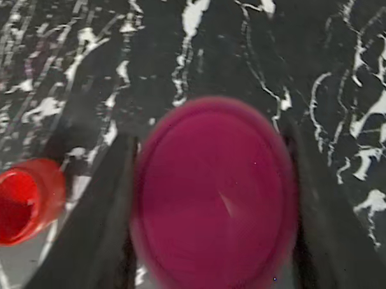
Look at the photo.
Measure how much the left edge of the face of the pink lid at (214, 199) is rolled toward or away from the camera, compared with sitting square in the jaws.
5° away from the camera

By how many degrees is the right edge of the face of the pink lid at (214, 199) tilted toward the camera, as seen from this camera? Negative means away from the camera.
6

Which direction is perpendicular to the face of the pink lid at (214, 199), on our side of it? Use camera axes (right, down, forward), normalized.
(-0.14, -0.01, -0.99)

